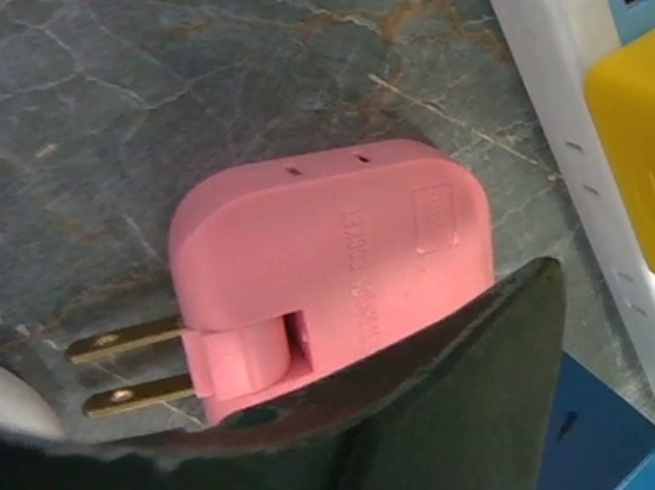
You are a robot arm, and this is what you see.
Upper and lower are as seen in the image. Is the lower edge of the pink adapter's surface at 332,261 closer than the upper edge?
No.
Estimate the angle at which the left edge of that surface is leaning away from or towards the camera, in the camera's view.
Towards by 17°.
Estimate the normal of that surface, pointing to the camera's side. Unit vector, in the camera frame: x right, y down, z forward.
[0.27, 0.35, -0.90]
